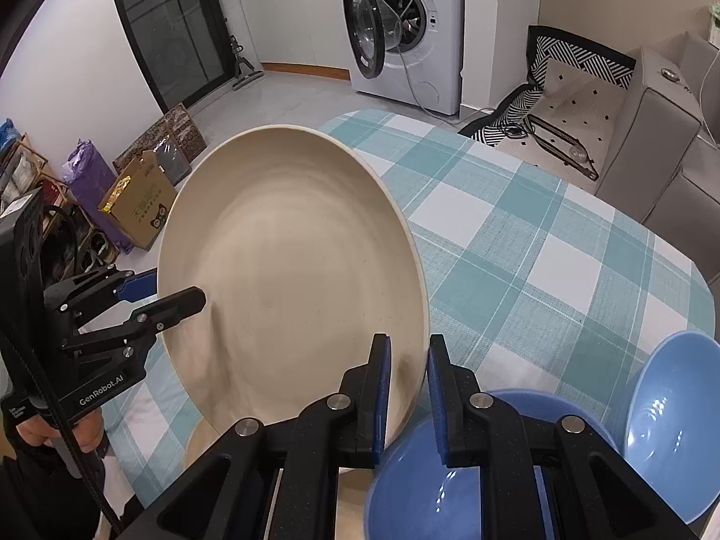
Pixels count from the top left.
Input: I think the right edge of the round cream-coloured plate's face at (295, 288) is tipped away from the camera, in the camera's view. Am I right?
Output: no
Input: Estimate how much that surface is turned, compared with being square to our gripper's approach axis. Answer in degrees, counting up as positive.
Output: 14
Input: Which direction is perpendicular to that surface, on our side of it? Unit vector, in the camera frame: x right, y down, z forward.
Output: [-0.40, 0.01, -0.92]
